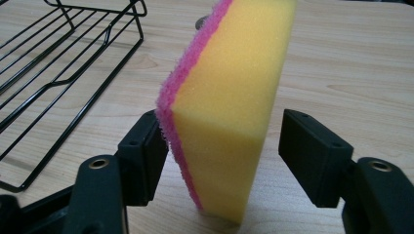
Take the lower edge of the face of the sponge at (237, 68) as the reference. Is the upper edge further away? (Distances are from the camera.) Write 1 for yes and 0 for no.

1

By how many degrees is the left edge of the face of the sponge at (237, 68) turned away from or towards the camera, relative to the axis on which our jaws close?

0 deg

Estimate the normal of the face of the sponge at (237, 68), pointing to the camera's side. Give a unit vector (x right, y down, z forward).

(0.01, -0.55, -0.84)

